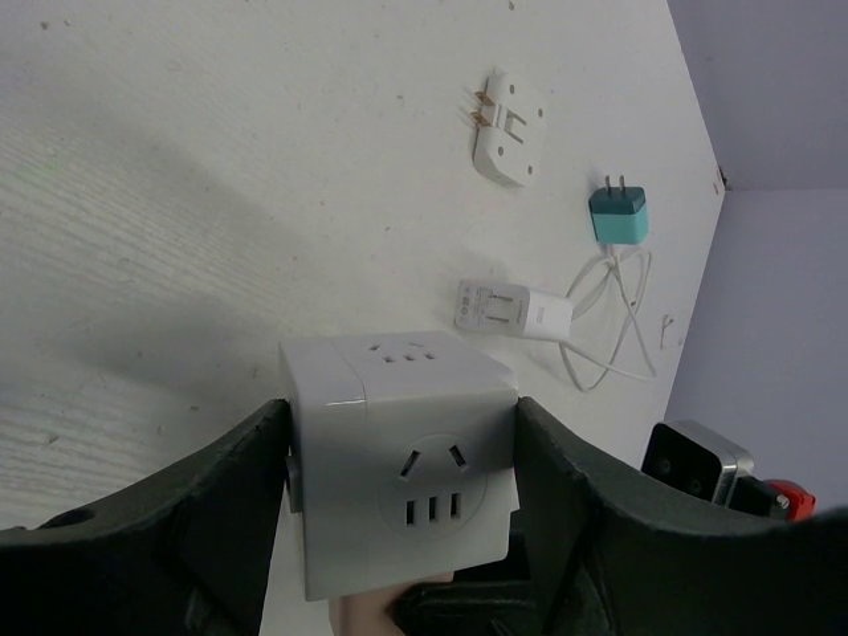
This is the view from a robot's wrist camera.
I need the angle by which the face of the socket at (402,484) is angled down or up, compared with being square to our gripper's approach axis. up by 36°
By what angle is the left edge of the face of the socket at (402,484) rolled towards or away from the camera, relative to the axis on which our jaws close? towards the camera by 18°
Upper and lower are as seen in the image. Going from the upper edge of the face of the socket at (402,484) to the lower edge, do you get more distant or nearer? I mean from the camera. more distant
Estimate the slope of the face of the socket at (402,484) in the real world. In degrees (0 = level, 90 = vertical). 28°
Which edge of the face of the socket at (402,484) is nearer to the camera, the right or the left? the left edge
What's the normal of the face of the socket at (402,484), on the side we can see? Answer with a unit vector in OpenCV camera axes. [0.31, 0.20, -0.93]
